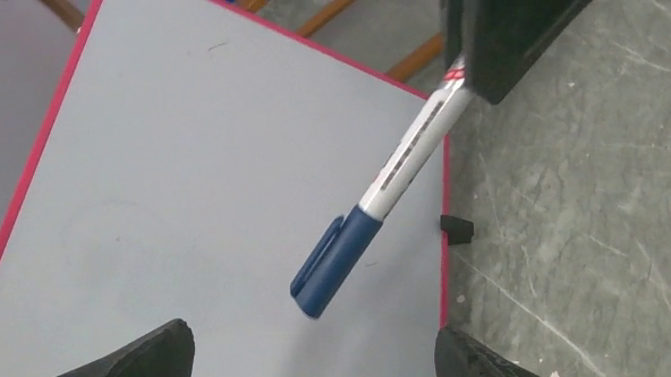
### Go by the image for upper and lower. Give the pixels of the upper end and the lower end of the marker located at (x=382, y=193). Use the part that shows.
(x=475, y=65) and (x=298, y=309)

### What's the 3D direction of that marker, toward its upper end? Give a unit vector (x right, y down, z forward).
(0.56, -0.81, -0.18)

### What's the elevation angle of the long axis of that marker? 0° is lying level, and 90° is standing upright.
17 degrees

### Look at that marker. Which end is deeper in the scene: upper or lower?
the lower end

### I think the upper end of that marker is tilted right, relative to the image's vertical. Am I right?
yes

